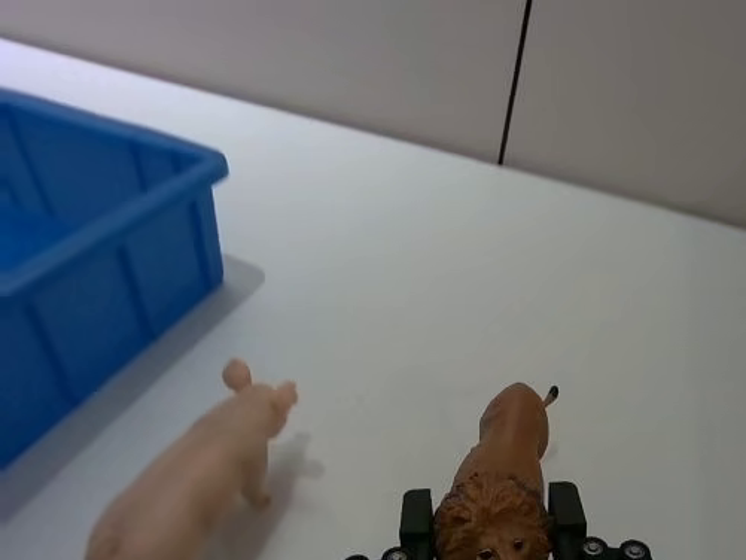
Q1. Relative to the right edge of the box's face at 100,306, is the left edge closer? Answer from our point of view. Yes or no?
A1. yes

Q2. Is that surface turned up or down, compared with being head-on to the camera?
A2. down

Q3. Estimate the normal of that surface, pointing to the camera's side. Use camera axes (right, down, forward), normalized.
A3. x=0.91, y=0.34, z=-0.25

